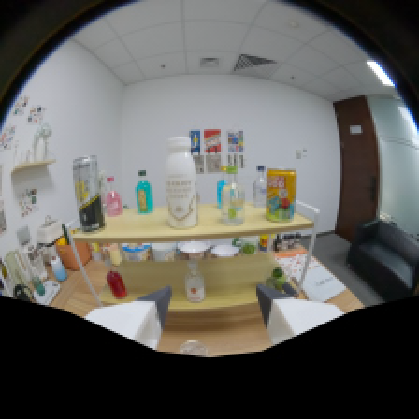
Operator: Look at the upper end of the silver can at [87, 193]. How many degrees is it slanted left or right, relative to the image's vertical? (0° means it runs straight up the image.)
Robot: Left by 8 degrees.
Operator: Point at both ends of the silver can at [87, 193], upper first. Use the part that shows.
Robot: [84, 156] and [94, 230]
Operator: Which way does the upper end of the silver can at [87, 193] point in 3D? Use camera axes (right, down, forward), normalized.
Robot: x=-0.04, y=-0.96, z=-0.27
